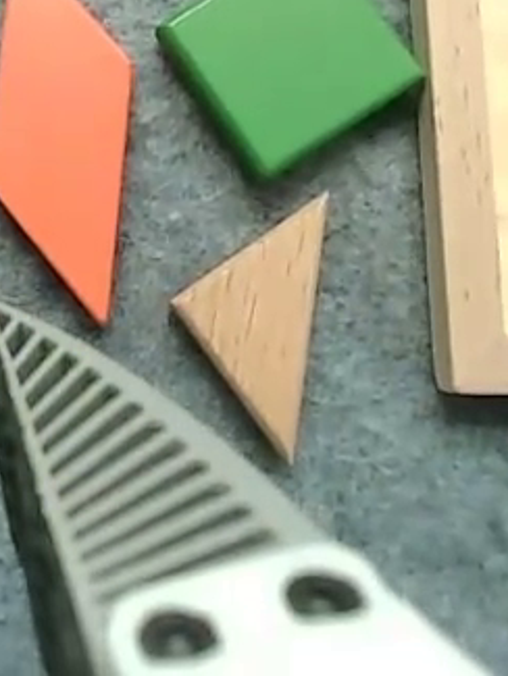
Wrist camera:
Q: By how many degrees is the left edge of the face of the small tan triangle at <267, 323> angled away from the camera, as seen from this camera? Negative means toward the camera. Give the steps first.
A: Normal (right, down, forward): x=0.16, y=0.01, z=-0.99
Result: -10
